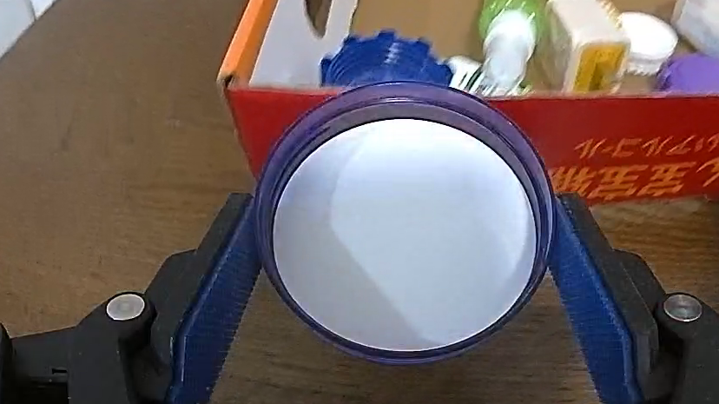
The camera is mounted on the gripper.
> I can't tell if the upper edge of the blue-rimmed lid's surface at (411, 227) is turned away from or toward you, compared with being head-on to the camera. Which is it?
away
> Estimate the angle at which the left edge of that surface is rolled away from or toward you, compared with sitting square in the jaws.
5 degrees away
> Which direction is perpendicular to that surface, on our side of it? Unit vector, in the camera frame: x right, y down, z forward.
(-0.14, -0.29, -0.95)
